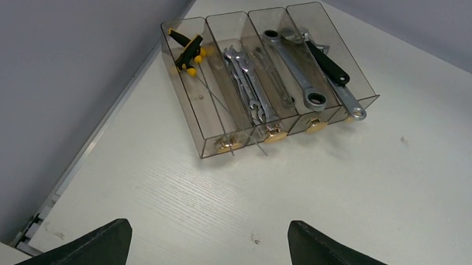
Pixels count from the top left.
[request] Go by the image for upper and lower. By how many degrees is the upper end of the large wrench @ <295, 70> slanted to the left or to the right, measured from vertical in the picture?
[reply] 34° to the left
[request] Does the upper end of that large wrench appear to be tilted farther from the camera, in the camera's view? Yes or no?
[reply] yes
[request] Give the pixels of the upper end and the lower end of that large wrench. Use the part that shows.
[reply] <267, 29> and <322, 110>
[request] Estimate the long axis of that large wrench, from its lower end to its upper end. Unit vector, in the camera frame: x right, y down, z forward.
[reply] [-0.25, -0.66, 0.71]
